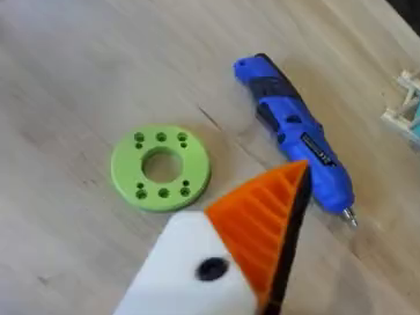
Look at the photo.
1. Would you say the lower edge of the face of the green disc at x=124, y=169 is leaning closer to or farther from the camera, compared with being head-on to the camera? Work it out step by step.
Normal (right, down, forward): x=0.07, y=-0.29, z=-0.95
Result: Closer.
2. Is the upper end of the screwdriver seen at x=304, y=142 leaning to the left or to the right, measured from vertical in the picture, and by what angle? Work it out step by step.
Ends: upper x=246, y=55; lower x=359, y=223
Result: Left by 34°.
